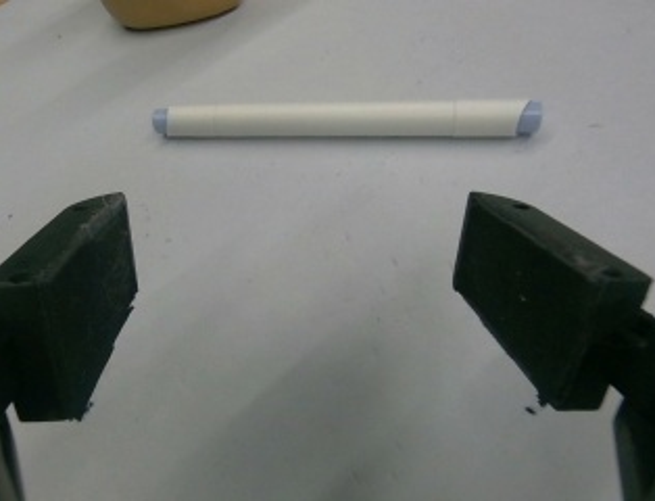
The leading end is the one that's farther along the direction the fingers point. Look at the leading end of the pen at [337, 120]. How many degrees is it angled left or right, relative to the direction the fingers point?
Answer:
left by 75 degrees
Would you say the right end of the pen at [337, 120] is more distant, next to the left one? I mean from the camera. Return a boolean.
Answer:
false
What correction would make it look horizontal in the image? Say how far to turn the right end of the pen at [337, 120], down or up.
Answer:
0 degrees
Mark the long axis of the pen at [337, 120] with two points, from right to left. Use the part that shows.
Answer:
[541, 120] and [153, 121]
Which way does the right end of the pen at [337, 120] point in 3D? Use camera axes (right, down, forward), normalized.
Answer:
x=0.99, y=0.07, z=-0.14
